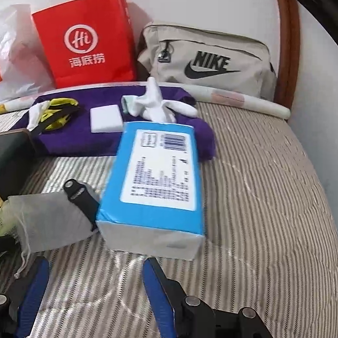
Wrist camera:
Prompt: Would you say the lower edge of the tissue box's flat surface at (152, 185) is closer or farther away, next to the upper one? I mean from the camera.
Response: Closer.

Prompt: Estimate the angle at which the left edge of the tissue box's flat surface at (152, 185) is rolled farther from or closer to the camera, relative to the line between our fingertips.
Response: 11 degrees farther.

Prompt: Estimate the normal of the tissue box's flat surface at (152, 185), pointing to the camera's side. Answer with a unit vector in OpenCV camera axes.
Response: [0.08, -0.73, -0.68]

